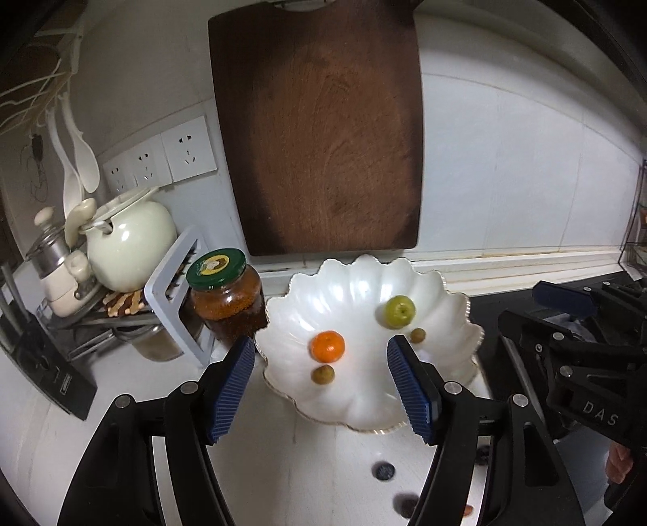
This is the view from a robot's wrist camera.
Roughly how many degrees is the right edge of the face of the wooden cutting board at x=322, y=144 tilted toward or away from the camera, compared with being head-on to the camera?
toward the camera by 3°
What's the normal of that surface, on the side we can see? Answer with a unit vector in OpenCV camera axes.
(-0.04, 0.56, -0.83)
